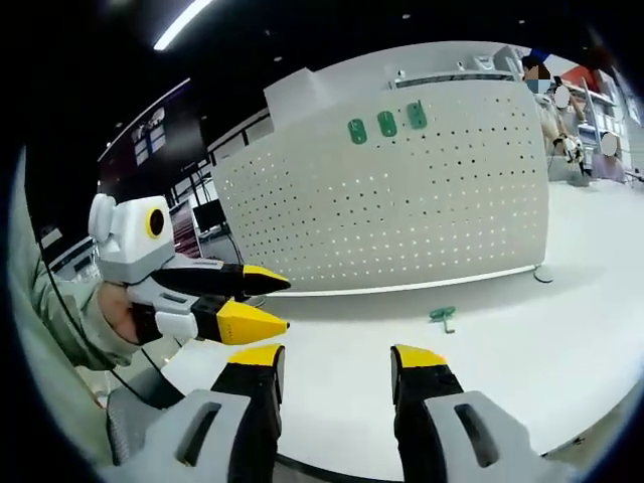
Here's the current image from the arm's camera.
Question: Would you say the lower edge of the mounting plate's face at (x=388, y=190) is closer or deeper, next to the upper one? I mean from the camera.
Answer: Deeper.

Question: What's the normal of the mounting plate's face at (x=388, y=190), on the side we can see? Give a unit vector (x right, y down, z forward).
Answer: [-0.36, 0.40, -0.84]

